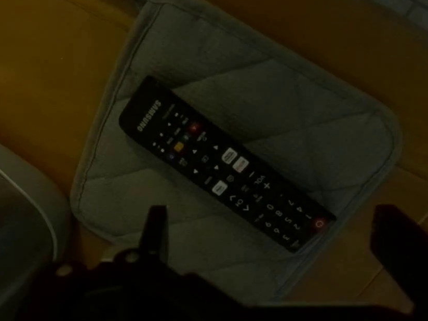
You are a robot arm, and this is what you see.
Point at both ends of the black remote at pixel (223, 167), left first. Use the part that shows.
(131, 96) and (318, 240)
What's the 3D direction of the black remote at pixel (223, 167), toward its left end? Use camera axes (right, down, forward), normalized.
[-0.78, -0.60, -0.21]
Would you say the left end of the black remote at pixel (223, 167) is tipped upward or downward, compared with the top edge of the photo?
upward
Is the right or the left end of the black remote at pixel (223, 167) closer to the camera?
the left end
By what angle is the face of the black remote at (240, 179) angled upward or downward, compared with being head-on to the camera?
downward by 26 degrees
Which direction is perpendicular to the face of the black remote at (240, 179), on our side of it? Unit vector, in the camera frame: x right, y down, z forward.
[-0.05, 0.39, -0.92]
